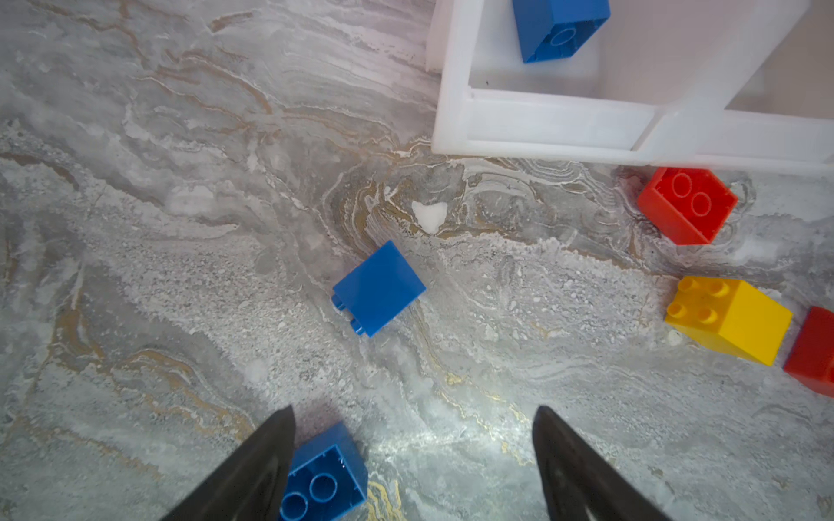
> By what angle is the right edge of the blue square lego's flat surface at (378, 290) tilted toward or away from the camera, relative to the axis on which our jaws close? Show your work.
Normal (right, down, forward): x=0.12, y=0.02, z=-0.99
Line between the fingertips: x=1.00, y=0.00, z=0.02
Result: away by 6 deg
